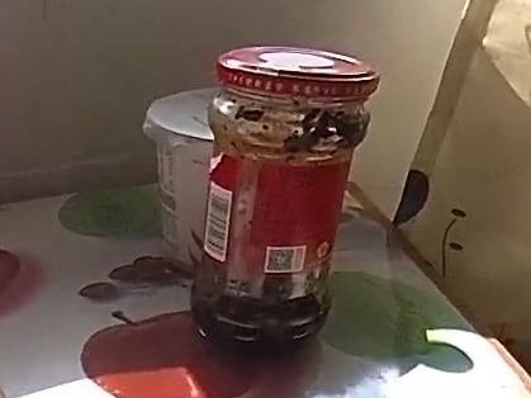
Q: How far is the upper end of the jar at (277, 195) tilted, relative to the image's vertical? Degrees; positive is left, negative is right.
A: -11
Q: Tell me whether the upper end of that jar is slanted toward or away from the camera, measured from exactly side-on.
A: toward
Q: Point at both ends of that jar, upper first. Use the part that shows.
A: (308, 49) and (253, 344)
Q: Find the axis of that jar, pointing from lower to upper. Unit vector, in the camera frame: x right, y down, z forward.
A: [0.13, -0.93, -0.35]
